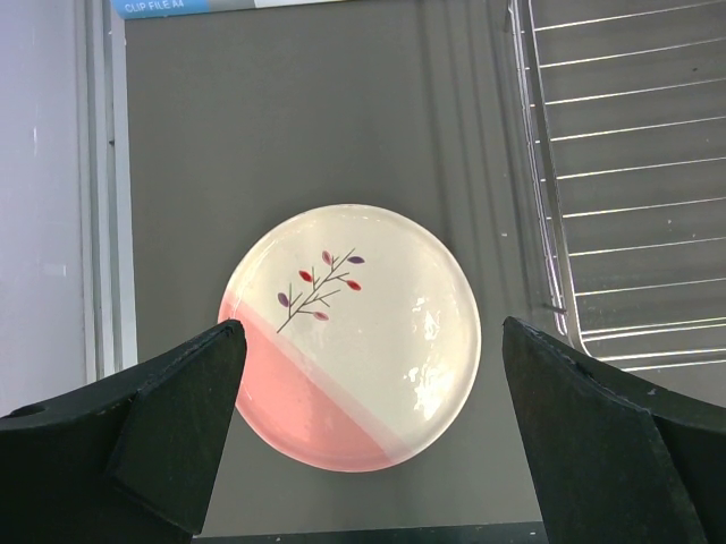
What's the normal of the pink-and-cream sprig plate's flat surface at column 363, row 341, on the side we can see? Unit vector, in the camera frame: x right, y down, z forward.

[-0.10, -0.08, -0.99]

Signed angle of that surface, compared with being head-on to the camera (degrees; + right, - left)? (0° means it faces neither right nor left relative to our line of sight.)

-6

